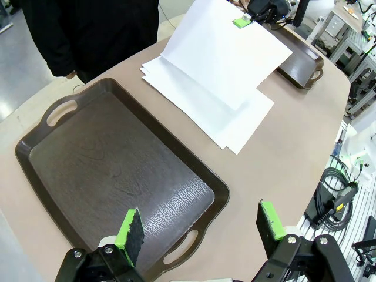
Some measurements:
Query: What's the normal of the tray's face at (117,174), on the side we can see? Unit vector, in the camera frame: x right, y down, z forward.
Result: [0.18, -0.43, -0.88]
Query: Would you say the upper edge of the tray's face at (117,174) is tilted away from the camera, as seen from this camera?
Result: Yep
